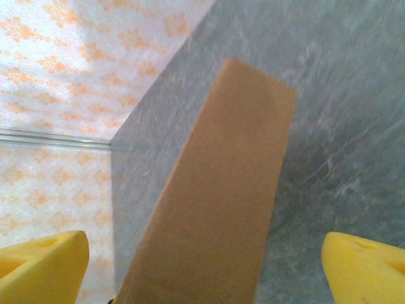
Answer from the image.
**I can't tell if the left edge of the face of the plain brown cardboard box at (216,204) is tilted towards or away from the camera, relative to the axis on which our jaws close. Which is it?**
Towards

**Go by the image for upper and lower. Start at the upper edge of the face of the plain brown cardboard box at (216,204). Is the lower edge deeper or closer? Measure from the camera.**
Closer

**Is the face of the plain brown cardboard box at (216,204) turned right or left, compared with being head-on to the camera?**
Right

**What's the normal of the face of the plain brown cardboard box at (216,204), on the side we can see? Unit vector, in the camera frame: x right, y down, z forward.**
(0.29, -0.38, -0.88)

